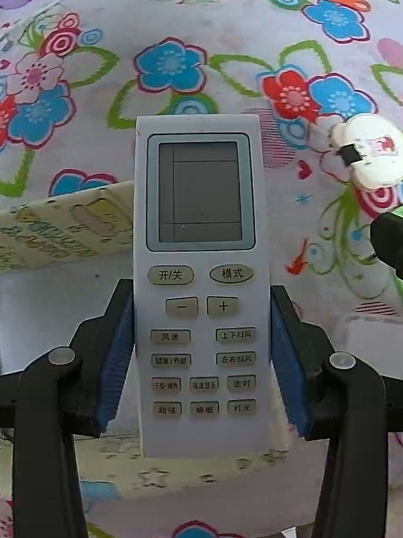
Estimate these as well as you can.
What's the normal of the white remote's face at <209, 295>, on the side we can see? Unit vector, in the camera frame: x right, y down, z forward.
[0.02, -0.02, -1.00]
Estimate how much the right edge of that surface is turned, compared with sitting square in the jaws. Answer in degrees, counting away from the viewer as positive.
0
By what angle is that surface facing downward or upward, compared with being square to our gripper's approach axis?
28 degrees up.
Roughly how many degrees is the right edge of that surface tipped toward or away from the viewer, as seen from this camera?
2 degrees away.
